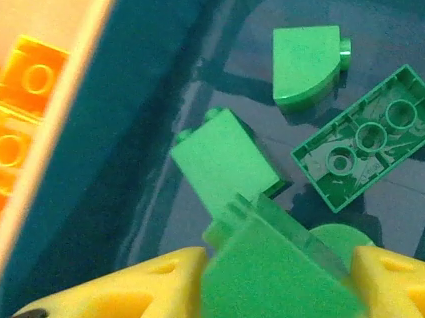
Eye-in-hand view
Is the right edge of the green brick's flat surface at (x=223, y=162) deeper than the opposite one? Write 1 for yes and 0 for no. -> 0
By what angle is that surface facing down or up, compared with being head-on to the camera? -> Up by 5 deg.
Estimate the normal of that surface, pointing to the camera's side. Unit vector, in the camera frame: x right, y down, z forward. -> x=-0.30, y=-0.09, z=-0.95
